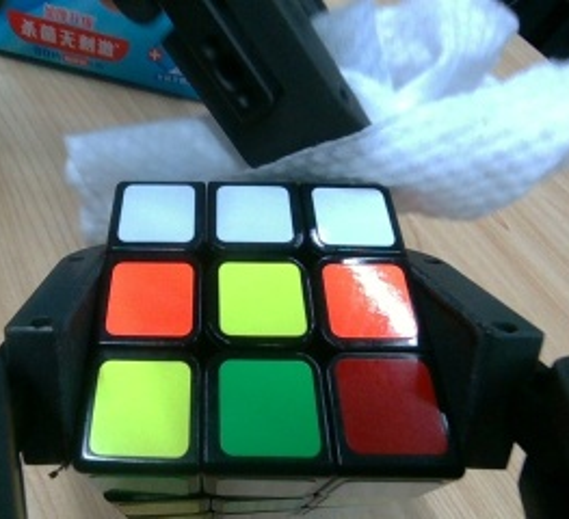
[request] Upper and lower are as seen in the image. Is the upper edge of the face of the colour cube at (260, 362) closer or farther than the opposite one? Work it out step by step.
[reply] Normal (right, down, forward): x=0.13, y=-0.58, z=-0.81
Result: farther
